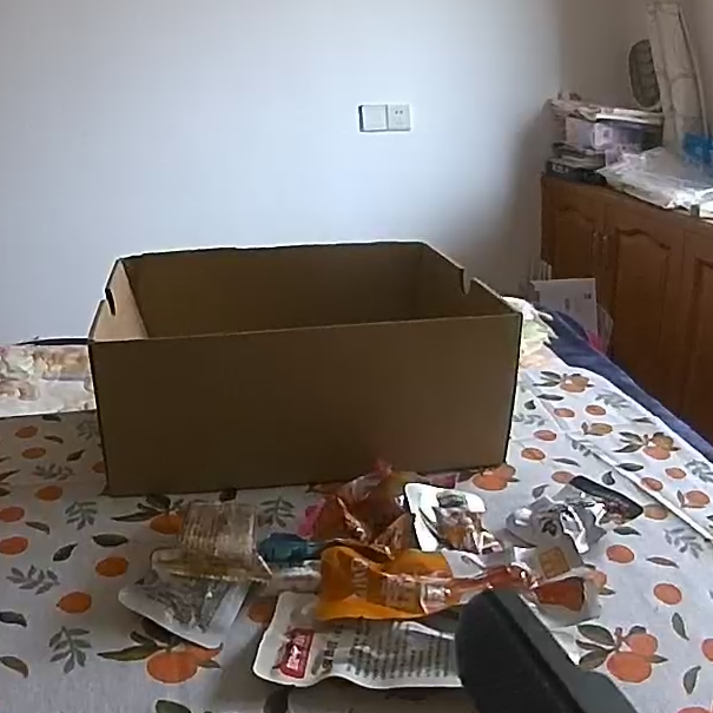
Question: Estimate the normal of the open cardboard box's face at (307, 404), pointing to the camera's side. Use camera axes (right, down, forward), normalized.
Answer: (0.23, 0.40, -0.89)

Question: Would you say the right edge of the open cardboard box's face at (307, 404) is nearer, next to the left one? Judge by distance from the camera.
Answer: nope

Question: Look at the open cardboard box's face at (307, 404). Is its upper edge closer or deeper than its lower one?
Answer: closer

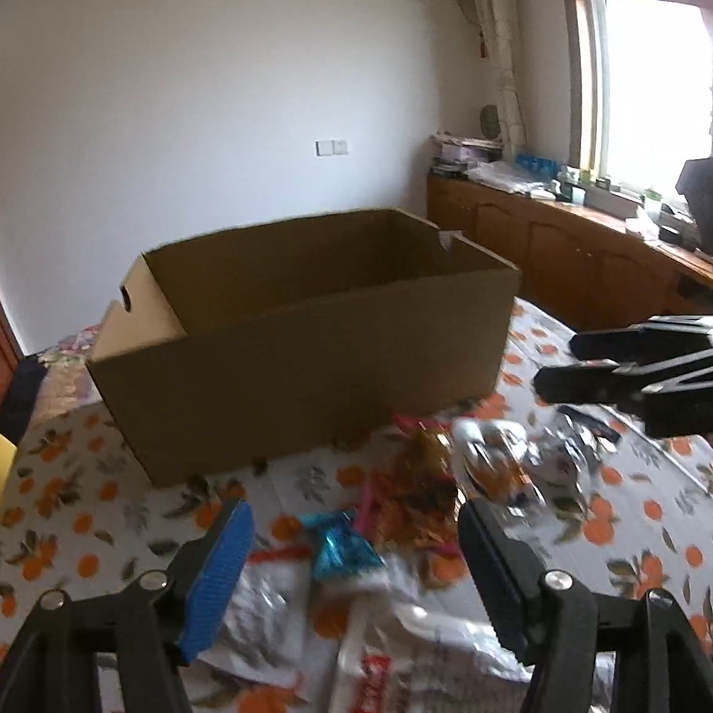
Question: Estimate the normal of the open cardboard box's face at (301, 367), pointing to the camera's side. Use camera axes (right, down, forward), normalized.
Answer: (0.36, 0.55, -0.76)

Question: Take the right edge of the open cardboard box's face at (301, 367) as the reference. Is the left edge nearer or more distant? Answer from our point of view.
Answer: nearer

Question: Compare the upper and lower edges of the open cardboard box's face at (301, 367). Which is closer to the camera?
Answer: the upper edge

